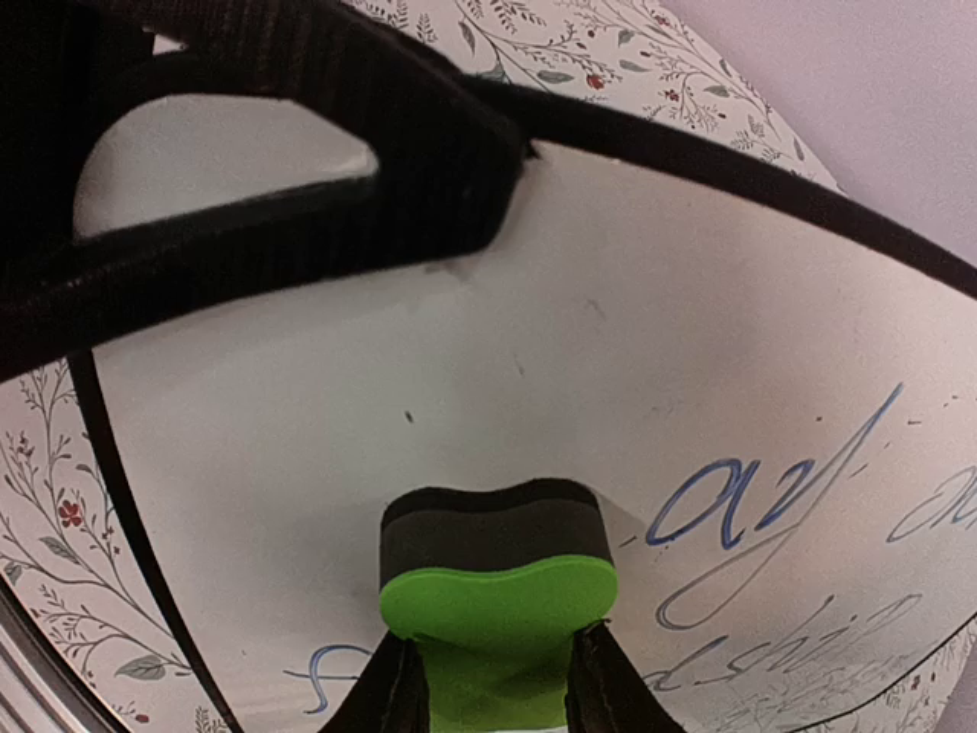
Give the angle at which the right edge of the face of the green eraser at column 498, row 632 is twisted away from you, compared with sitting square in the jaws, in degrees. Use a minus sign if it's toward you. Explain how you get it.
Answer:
Normal (right, down, forward): (0.04, 0.37, -0.93)
Line between the fingertips: (1.00, -0.02, -0.01)
Result: 2
